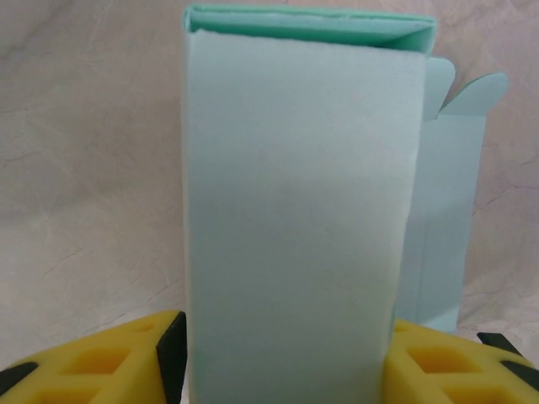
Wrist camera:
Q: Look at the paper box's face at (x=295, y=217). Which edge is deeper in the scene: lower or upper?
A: lower
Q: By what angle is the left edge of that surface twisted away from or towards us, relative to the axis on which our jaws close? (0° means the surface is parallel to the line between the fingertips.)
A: 2° towards
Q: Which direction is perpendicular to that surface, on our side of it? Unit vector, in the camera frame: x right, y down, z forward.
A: x=0.05, y=0.19, z=-0.98
